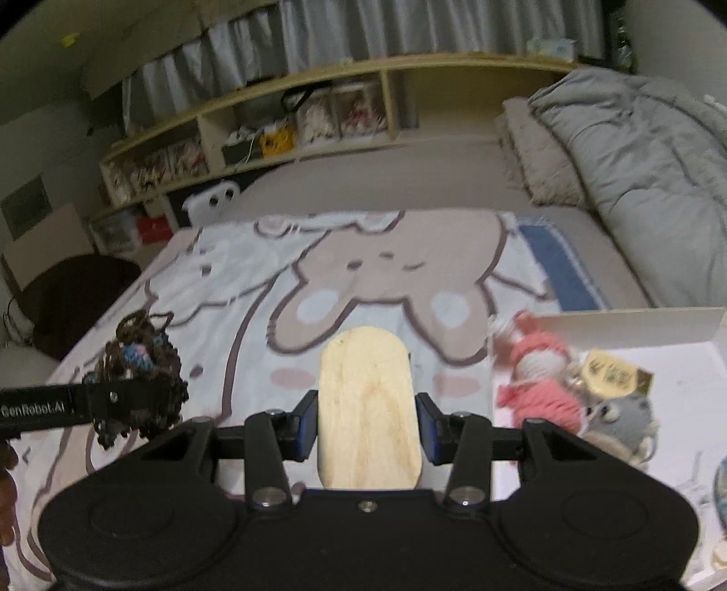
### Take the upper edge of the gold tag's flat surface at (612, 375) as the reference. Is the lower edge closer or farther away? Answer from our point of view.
Closer

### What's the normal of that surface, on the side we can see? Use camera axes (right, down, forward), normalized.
[-0.22, -0.81, -0.55]

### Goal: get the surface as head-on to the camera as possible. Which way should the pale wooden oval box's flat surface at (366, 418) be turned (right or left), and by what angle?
Turn it right by 3 degrees

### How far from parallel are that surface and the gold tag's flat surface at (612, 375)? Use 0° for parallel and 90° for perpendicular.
14 degrees

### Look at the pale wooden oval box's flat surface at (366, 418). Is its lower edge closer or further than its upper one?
Closer

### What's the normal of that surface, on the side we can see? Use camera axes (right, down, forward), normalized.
[-0.05, -0.72, -0.69]

